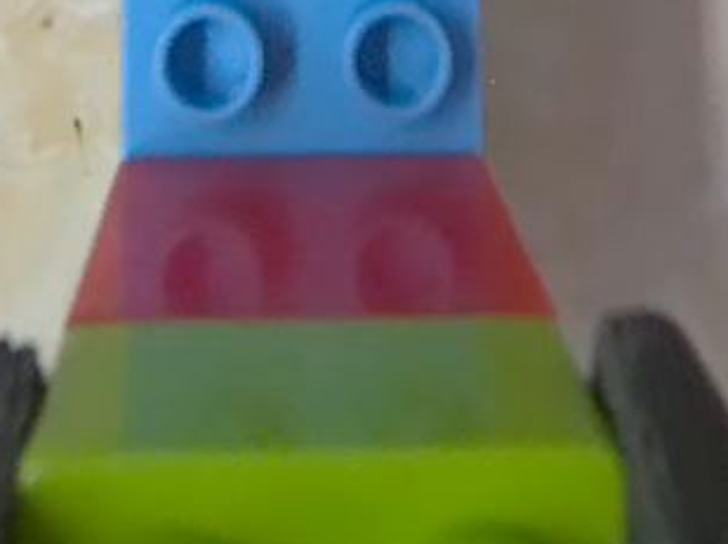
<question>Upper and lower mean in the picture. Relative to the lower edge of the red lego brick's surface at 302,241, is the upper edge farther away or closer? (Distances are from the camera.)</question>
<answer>farther away</answer>
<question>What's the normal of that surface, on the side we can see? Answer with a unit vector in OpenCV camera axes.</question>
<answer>x=-0.01, y=-0.95, z=-0.31</answer>
